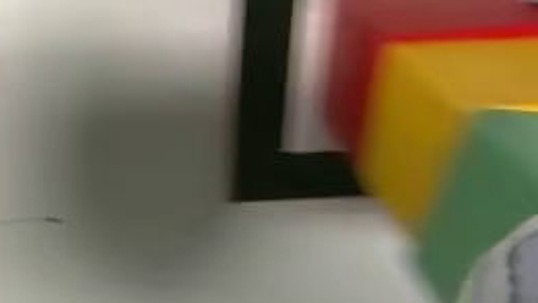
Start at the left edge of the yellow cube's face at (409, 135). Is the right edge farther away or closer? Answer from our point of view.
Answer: Closer.
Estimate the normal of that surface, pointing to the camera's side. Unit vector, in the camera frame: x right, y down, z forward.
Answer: x=-0.97, y=0.05, z=-0.24
